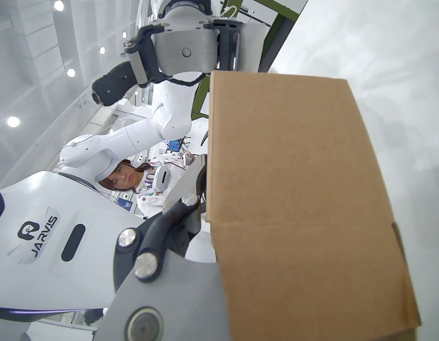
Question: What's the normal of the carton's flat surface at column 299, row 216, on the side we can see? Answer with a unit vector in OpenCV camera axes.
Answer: (0.07, -0.34, -0.94)

